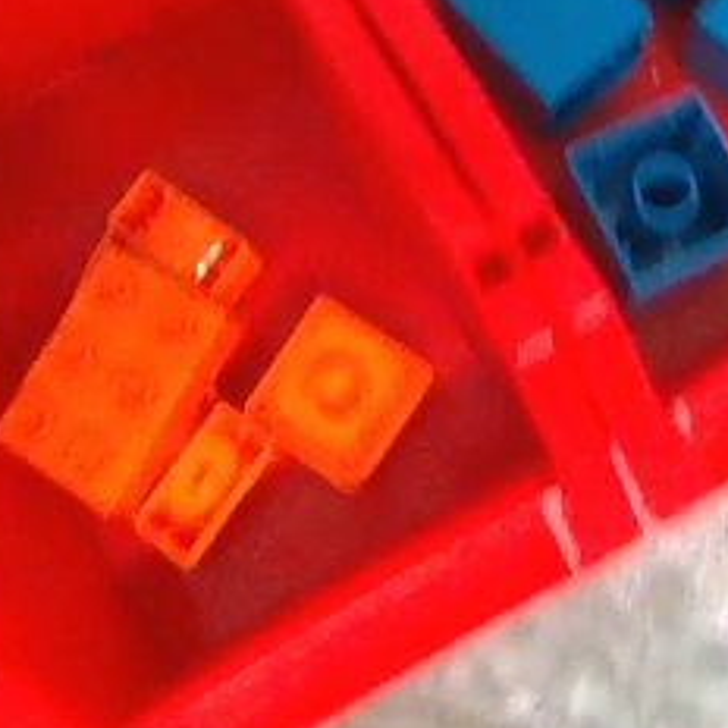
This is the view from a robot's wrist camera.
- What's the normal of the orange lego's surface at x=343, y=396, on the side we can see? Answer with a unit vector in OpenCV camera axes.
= x=-0.07, y=-0.14, z=-0.99
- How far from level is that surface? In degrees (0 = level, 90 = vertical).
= 4°
